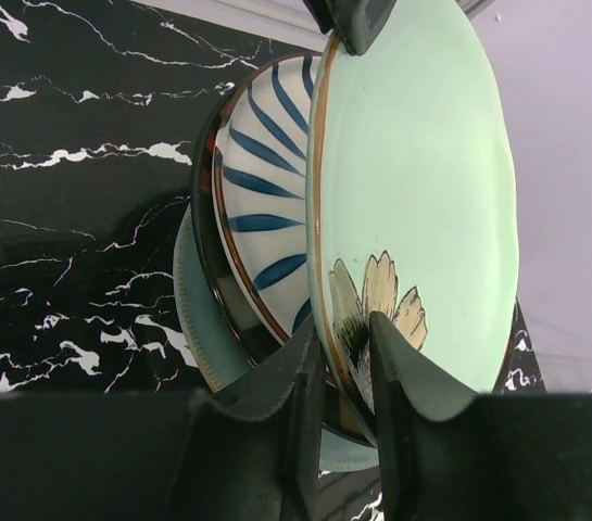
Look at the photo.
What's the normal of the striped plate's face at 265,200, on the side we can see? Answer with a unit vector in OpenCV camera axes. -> (0.53, -0.33, -0.78)
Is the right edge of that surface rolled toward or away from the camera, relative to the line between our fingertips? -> away
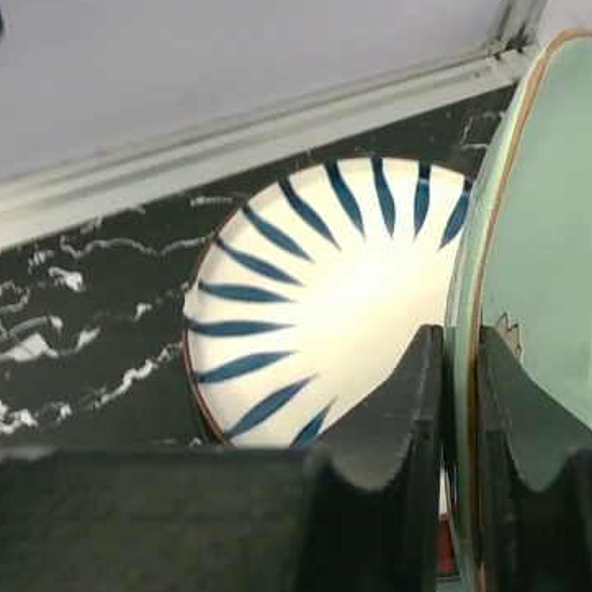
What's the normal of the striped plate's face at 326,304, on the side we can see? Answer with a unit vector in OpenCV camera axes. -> (0.04, -0.47, -0.88)
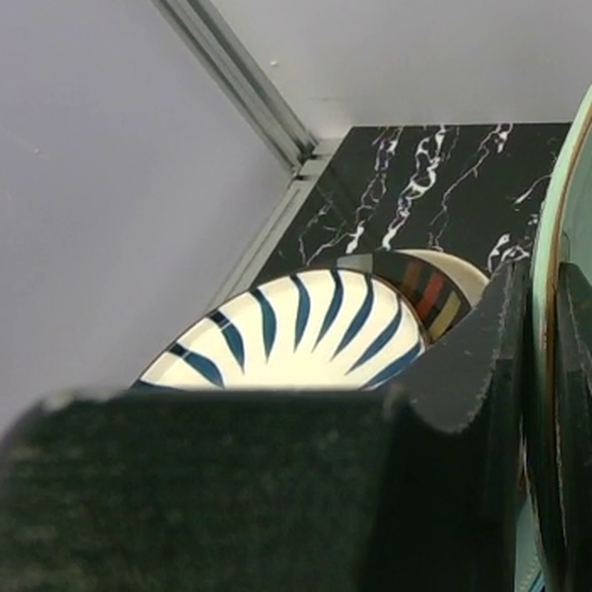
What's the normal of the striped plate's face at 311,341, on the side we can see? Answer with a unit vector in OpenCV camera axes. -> (-0.57, -0.53, -0.63)
